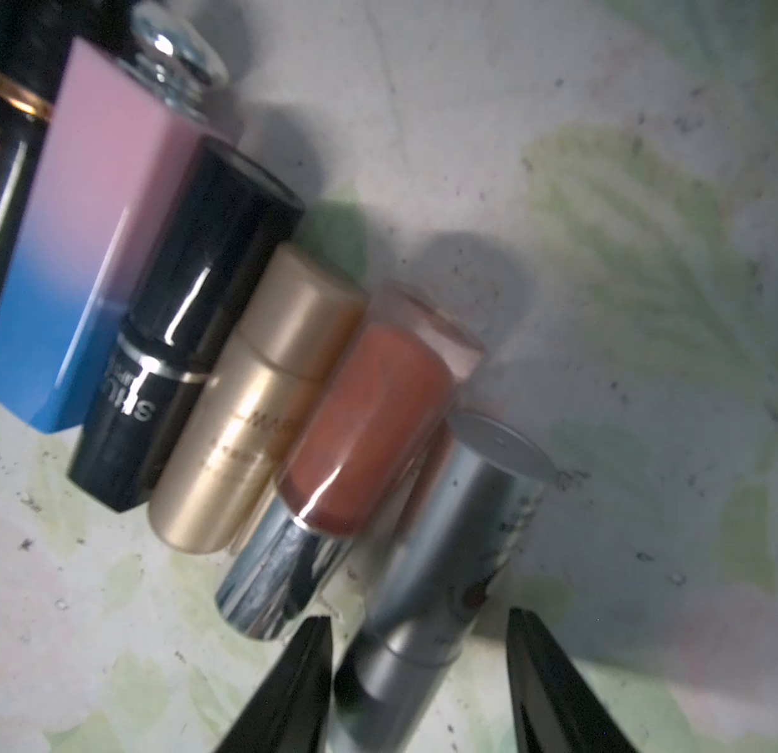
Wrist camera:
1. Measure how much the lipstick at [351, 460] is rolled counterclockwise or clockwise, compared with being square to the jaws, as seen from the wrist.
34° CW
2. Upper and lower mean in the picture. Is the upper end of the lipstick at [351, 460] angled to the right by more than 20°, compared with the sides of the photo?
yes
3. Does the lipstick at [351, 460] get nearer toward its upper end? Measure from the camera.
yes
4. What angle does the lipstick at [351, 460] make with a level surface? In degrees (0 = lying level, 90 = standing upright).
3°
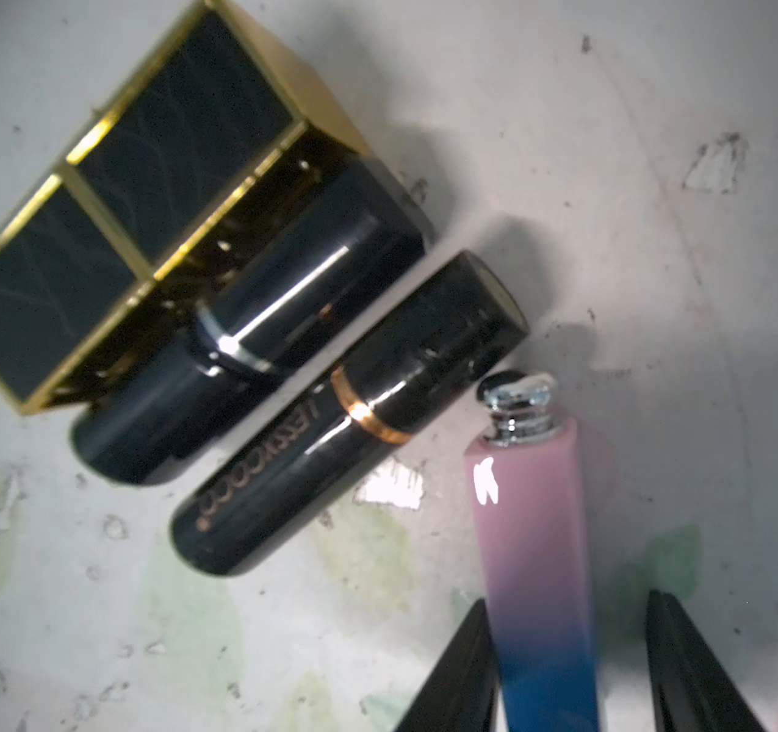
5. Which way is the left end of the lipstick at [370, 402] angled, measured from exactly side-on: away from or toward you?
away
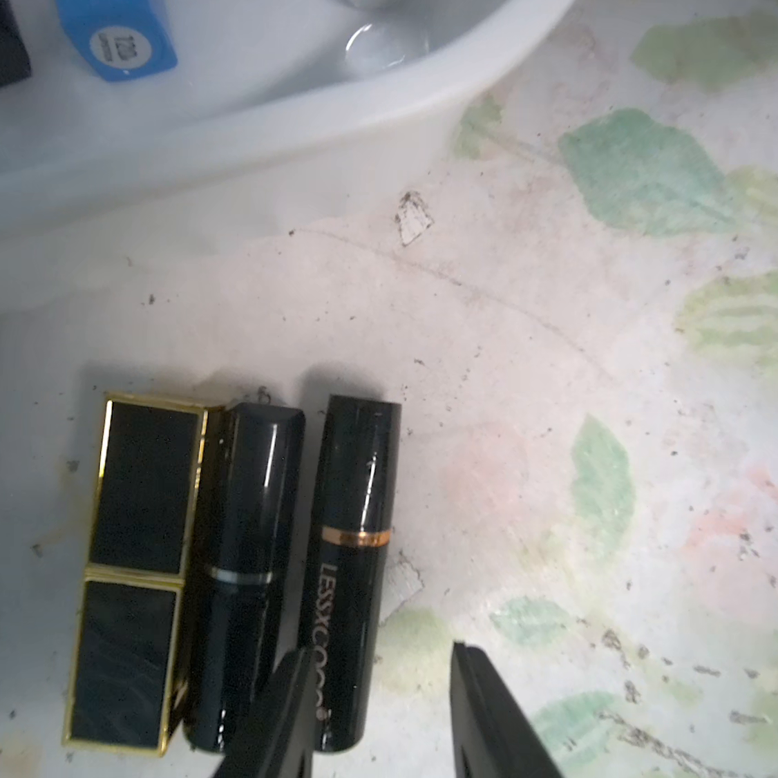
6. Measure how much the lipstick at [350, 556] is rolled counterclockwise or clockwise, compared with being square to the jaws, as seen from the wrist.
6° CW
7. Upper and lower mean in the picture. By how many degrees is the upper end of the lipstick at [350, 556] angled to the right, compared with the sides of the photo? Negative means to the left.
5
